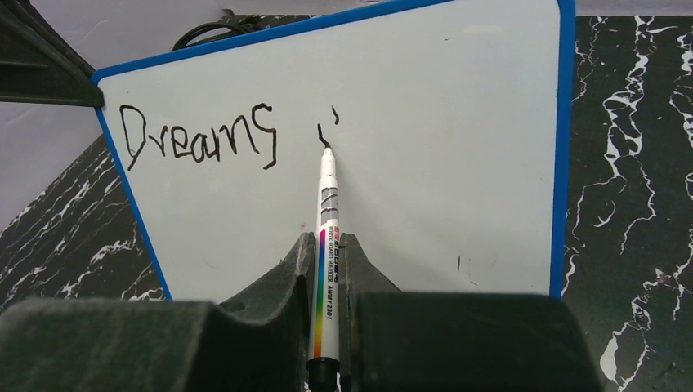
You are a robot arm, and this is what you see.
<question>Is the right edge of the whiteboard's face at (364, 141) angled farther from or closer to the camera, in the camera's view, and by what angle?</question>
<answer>Closer to the camera by 16°</answer>
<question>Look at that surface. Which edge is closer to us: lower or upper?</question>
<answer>The upper edge</answer>
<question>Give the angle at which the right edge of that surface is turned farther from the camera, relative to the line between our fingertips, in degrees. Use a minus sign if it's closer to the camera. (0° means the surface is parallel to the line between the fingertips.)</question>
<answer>-19</answer>
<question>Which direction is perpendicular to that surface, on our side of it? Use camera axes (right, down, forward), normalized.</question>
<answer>[-0.32, 0.35, -0.88]</answer>
